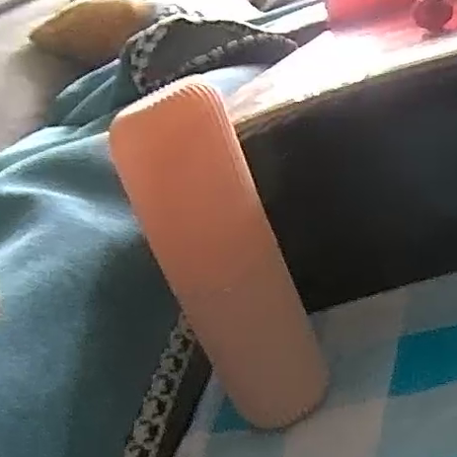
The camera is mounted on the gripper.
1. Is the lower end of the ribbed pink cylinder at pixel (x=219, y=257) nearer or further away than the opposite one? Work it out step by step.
Ends: lower (x=298, y=419); upper (x=152, y=94)
Axis, upper to lower (right, down, forward): x=0.41, y=0.86, z=0.30
Result: Further away
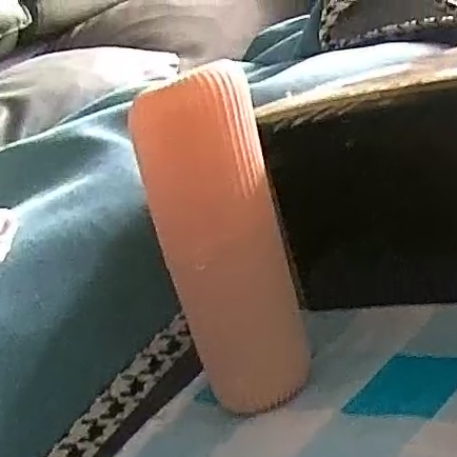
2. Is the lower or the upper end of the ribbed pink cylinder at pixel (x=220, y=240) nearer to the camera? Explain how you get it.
Ends: upper (x=175, y=77); lower (x=277, y=405)
Axis, lower to upper (right, down, forward): x=-0.34, y=-0.91, z=-0.23
Result: The upper end
